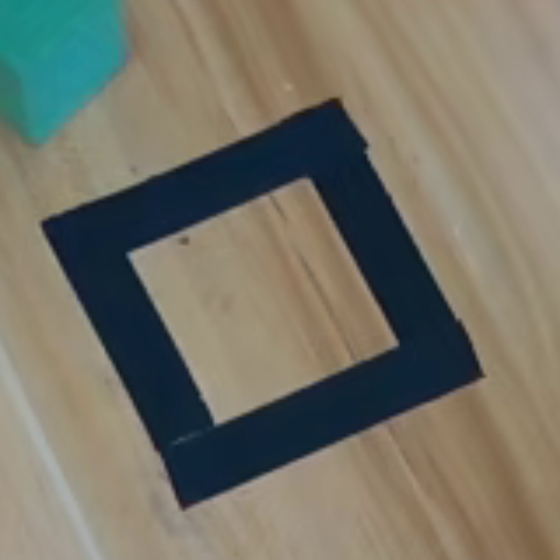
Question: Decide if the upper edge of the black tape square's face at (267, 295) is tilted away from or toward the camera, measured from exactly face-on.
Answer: Away from the camera

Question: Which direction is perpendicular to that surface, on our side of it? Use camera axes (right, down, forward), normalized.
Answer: (0.06, -0.42, -0.90)

